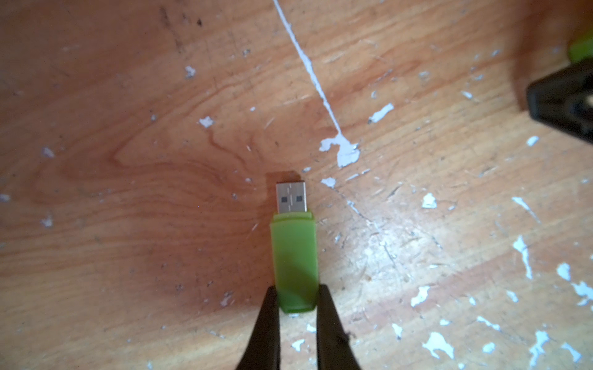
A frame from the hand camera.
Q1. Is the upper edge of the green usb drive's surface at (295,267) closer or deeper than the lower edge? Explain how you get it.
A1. Normal (right, down, forward): x=0.00, y=0.15, z=-0.99
Result: closer

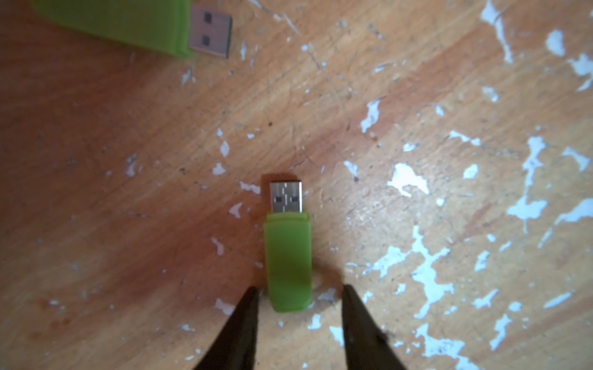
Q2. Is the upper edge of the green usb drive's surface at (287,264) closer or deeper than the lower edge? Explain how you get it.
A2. Normal (right, down, forward): x=0.05, y=0.27, z=-0.96
Result: closer

